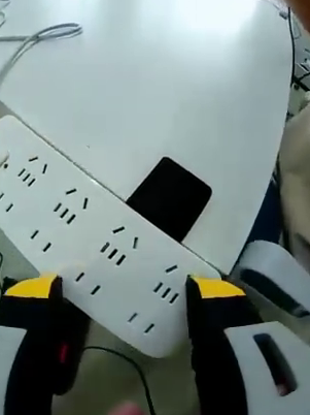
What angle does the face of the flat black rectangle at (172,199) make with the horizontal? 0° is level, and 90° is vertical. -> 1 degree
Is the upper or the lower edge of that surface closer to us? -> lower
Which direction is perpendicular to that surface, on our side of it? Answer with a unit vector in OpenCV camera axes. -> x=0.18, y=-0.32, z=-0.93
